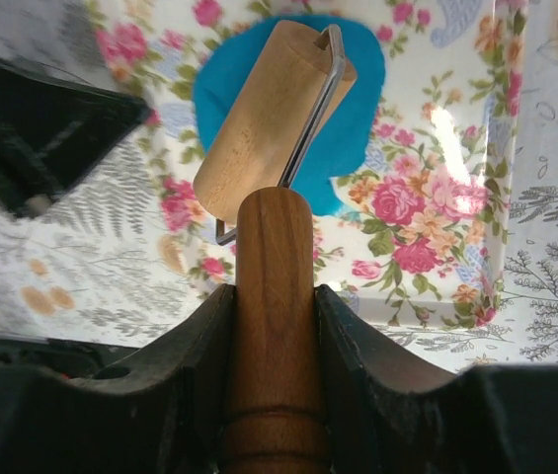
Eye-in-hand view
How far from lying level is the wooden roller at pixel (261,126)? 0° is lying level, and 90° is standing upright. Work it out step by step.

Ends: upper (313,29); lower (214,216)
Axis, lower to upper (right, down, forward): [0.46, -0.66, -0.60]
Up: [-0.31, 0.54, -0.78]
Result: 2°

